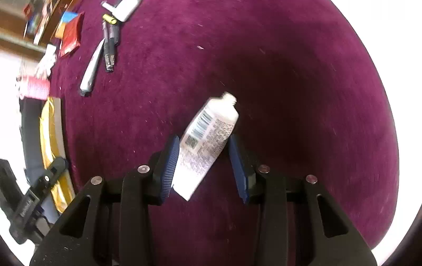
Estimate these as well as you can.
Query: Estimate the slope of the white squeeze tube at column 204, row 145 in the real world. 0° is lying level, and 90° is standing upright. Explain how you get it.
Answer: Ends: lower column 175, row 194; upper column 231, row 94
Axis, upper to lower (right, down, forward): x=-0.45, y=0.83, z=0.33
Up: x=-0.38, y=0.05, z=-0.93
Result: 6 degrees
